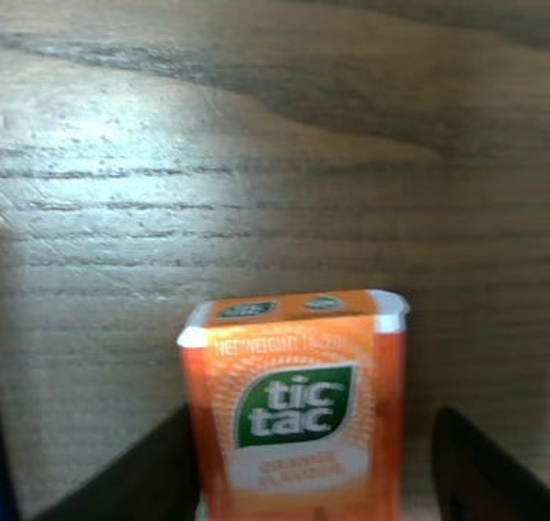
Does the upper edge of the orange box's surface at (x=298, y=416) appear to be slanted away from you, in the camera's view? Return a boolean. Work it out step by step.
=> Normal (right, down, forward): [0.02, 0.19, -0.98]
Result: False
